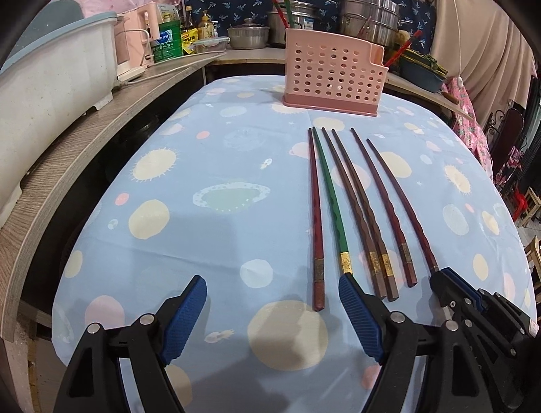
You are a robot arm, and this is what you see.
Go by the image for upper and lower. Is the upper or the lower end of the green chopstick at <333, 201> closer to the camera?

lower

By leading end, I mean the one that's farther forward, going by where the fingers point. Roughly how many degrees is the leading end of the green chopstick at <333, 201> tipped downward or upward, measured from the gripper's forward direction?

up by 38°

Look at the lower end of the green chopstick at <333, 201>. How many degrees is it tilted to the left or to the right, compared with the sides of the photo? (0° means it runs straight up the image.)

right by 13°

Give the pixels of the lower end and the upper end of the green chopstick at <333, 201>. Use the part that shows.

<346, 274> and <314, 129>

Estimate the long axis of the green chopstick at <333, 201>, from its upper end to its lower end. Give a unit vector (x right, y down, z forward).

x=-0.02, y=0.76, z=-0.65

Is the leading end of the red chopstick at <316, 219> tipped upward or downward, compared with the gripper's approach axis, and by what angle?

up by 38°

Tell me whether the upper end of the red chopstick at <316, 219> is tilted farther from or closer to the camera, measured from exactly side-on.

farther

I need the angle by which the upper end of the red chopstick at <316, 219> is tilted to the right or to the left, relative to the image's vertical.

left by 3°

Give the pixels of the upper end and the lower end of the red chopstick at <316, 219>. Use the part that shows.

<309, 128> and <318, 311>

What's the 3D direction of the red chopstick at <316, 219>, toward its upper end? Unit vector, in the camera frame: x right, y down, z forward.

x=0.09, y=-0.76, z=0.64

